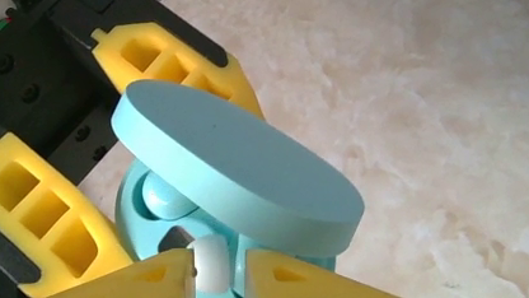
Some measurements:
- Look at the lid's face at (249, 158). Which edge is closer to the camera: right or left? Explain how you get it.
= Normal (right, down, forward): x=0.45, y=-0.80, z=-0.40
Result: Left.
